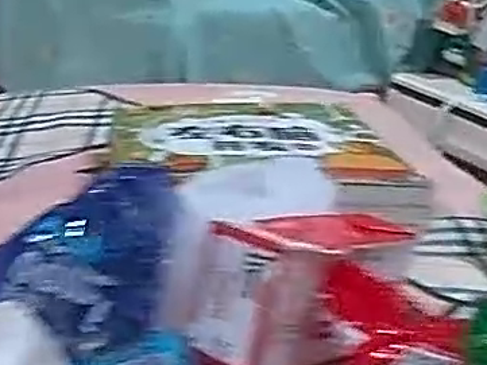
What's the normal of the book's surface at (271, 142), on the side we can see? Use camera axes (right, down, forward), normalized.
x=0.08, y=-0.94, z=-0.32
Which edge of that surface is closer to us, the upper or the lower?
lower
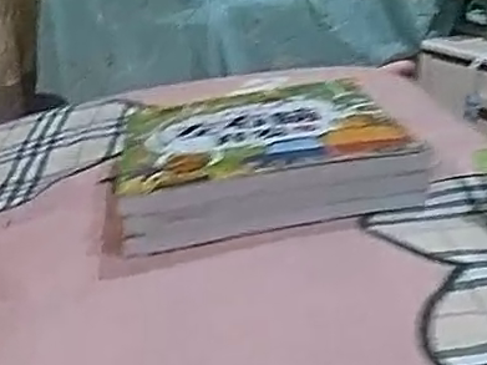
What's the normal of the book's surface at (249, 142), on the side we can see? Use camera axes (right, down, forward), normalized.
x=-0.10, y=-0.93, z=-0.35
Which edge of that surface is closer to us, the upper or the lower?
lower
